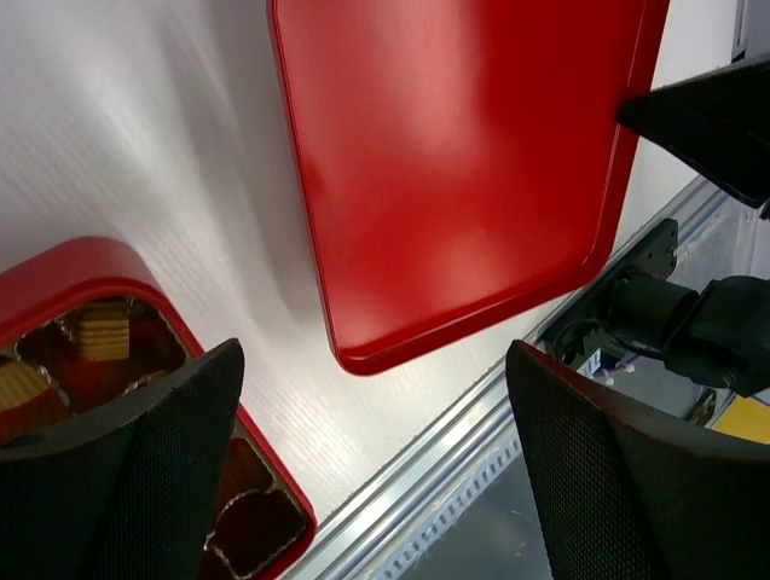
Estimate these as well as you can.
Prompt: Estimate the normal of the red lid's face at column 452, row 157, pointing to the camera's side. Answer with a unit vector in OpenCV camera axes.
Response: (0.43, 0.48, -0.77)

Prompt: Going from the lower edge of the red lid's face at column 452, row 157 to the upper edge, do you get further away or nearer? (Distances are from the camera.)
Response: Nearer

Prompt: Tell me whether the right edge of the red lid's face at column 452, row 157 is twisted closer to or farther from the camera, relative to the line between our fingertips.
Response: Farther from the camera

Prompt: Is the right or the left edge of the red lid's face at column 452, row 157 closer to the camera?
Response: The left edge

